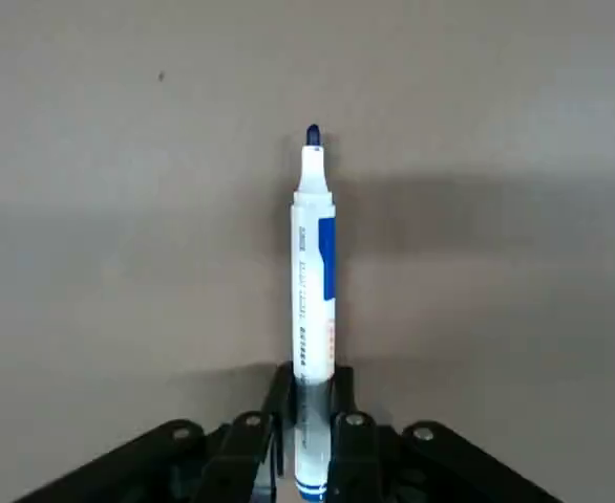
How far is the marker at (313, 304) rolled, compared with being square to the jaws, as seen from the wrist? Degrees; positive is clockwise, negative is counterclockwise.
1
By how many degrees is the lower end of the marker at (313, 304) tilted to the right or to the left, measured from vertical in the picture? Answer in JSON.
{"direction": "none", "degrees": 0}
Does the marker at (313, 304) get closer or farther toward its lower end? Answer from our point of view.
farther
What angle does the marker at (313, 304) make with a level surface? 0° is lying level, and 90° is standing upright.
0 degrees
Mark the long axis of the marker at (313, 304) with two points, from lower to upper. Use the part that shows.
(313, 500) and (313, 125)
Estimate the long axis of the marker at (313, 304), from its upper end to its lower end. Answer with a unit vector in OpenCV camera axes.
(0.00, 0.99, 0.14)
